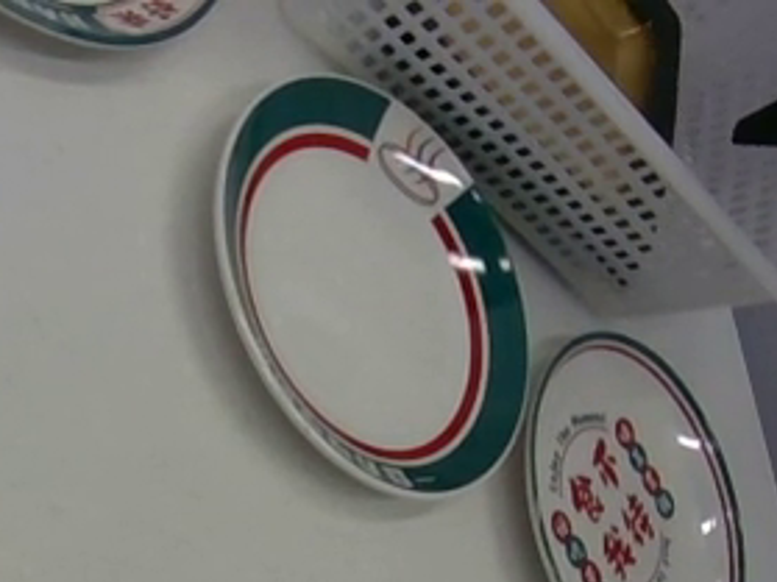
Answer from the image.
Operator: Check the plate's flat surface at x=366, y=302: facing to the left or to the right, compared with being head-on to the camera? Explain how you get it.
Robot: Normal (right, down, forward): (0.71, -0.37, -0.60)
Result: To the right.
